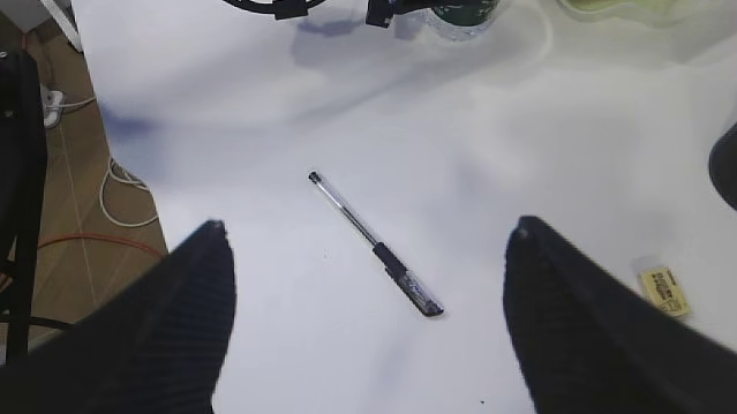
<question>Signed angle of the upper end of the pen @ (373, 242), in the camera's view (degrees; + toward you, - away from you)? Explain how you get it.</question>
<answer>Ends: upper (312, 172); lower (438, 316)
Axis, lower to upper (right, down, forward): (-0.63, -0.68, 0.38)
Result: -20</answer>
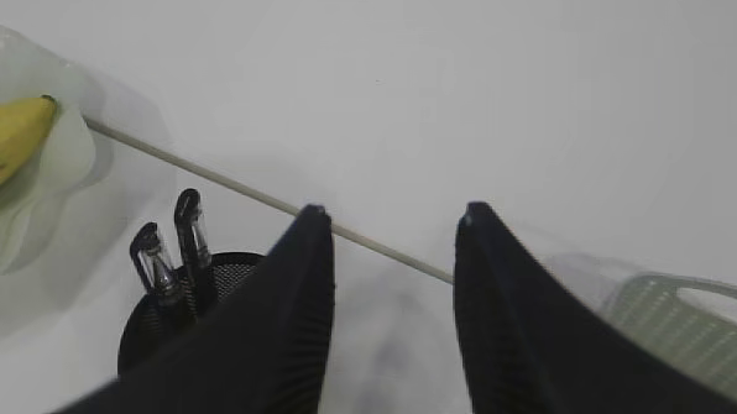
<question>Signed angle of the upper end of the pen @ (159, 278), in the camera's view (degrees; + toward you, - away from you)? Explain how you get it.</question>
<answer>Ends: upper (137, 227); lower (182, 329)
Axis, lower to upper (right, down, forward): (-0.14, -0.75, -0.65)
Result: 41</answer>
